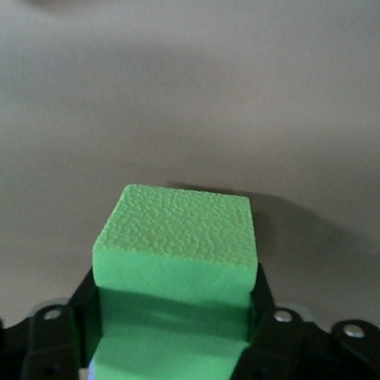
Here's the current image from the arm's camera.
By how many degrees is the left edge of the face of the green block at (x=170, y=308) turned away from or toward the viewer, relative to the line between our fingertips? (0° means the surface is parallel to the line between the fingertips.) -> away by 4°
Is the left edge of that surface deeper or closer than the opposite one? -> deeper
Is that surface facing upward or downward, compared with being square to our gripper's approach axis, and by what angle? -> down by 13°
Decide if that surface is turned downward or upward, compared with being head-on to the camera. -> down
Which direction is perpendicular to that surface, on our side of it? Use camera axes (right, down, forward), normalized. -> [-0.09, 0.41, -0.91]
